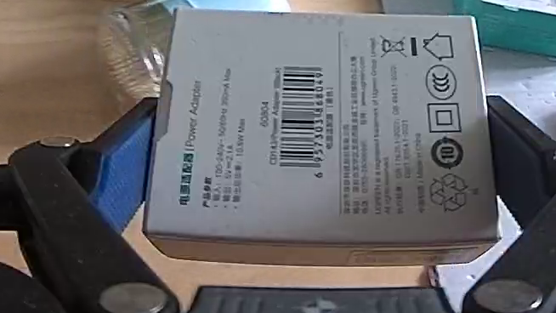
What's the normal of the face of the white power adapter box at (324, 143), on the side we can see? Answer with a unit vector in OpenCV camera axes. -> x=-0.03, y=-0.32, z=-0.95
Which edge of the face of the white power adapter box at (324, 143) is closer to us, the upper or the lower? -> Lower.
